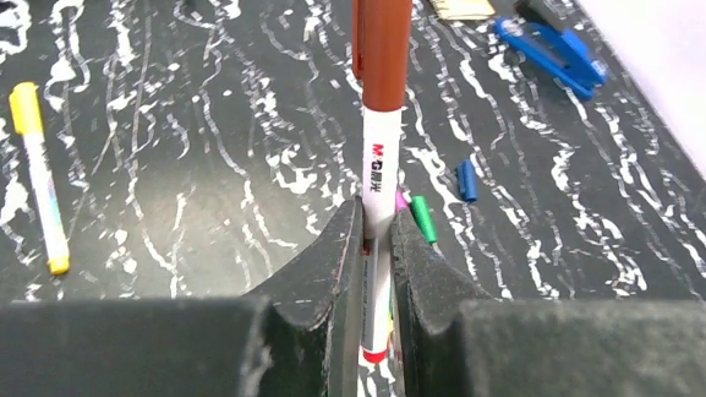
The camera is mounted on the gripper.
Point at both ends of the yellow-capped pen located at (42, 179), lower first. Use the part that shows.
(62, 273) and (21, 82)
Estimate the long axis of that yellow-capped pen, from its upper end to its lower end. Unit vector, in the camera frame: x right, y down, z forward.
[0.40, 0.87, -0.28]
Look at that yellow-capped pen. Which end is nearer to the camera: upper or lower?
lower
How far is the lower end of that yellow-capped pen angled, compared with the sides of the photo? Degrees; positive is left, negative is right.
-12
